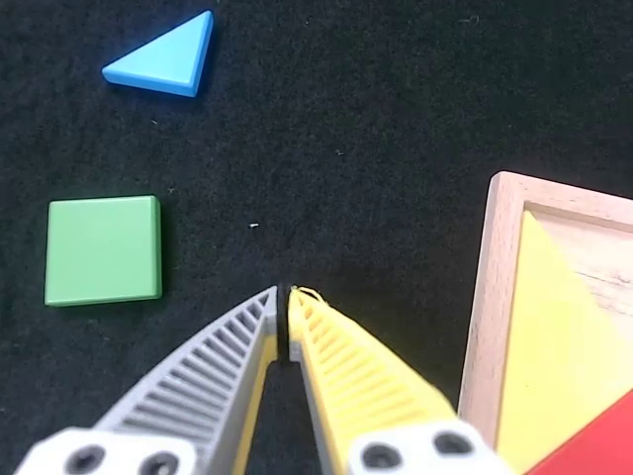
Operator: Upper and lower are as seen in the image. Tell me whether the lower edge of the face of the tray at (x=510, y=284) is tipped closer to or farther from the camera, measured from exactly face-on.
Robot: closer to the camera
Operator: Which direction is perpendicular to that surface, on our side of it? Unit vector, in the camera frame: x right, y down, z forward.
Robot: x=0.06, y=-0.24, z=-0.97
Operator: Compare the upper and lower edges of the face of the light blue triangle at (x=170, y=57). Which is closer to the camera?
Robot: the lower edge
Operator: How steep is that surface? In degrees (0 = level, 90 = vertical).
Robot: 2°
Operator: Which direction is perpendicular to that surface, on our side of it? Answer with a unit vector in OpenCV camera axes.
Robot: x=0.09, y=-0.26, z=-0.96
